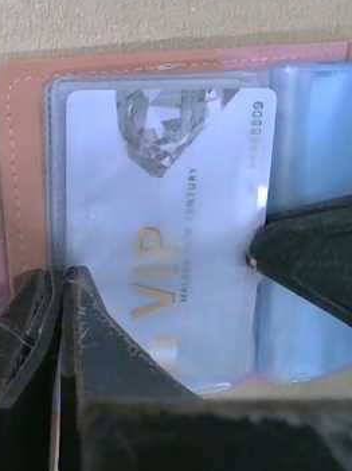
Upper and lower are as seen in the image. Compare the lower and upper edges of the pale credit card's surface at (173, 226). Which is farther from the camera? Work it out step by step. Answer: Normal (right, down, forward): [0.39, 0.33, -0.86]
Result: lower
